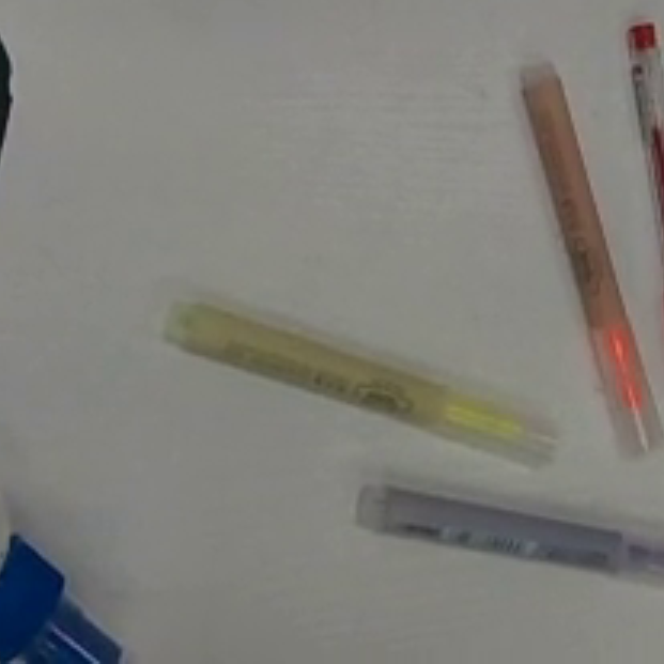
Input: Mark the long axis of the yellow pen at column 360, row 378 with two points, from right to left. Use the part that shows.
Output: column 555, row 441 and column 168, row 316
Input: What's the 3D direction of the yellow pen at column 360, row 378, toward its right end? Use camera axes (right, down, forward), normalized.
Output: x=0.88, y=0.29, z=0.38
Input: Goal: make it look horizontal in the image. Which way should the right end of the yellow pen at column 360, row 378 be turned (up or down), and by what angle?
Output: turn it up by 18°
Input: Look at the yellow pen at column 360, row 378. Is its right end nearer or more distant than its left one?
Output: more distant
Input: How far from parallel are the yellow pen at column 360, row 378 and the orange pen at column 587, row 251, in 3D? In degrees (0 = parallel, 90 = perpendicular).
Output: 54°
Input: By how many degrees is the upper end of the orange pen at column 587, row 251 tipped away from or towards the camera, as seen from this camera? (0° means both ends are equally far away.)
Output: towards by 12°
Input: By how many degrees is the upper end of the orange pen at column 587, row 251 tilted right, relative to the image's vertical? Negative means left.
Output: -16
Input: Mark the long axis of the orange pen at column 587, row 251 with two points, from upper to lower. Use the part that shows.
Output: column 535, row 65 and column 643, row 453
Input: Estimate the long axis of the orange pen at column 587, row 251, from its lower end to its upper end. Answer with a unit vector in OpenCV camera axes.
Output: x=-0.27, y=-0.94, z=-0.22
